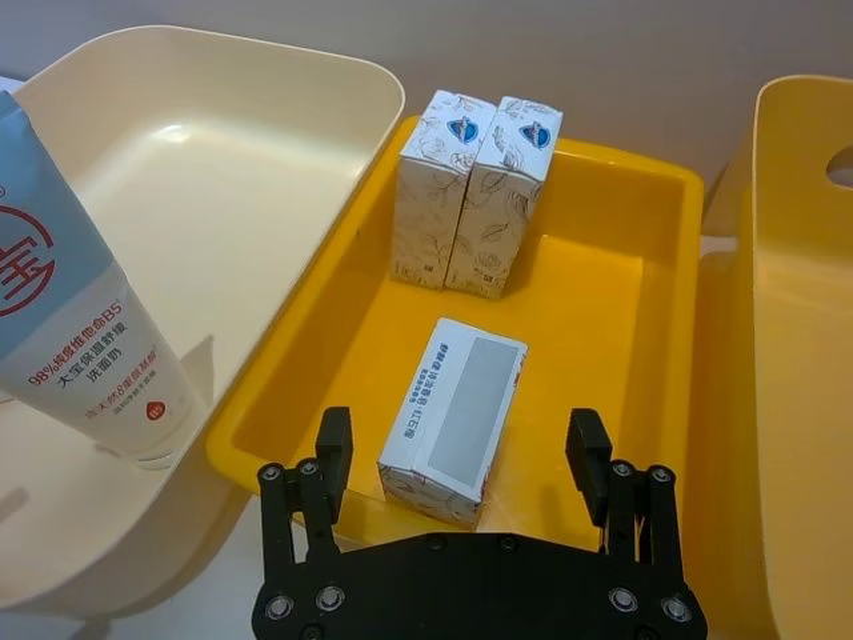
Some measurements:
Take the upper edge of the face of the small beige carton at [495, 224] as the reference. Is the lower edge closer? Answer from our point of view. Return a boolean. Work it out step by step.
Normal (right, down, forward): (-0.28, 0.78, -0.56)
Result: false
